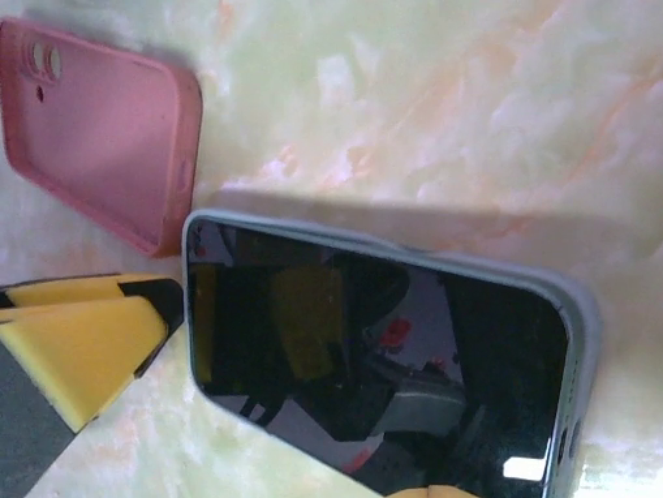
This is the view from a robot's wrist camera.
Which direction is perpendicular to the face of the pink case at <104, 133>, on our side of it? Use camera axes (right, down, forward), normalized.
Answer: [-0.67, 0.05, -0.74]
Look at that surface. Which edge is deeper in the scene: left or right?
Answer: the left edge
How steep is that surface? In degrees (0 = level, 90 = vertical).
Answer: 1 degree
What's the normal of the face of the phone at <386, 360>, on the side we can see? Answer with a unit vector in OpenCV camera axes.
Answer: [-0.72, 0.08, -0.69]
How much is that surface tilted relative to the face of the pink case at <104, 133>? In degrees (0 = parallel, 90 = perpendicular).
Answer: 4 degrees
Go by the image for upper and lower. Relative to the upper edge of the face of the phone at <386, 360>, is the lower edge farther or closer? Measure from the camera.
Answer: farther
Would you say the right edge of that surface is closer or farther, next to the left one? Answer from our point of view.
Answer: closer
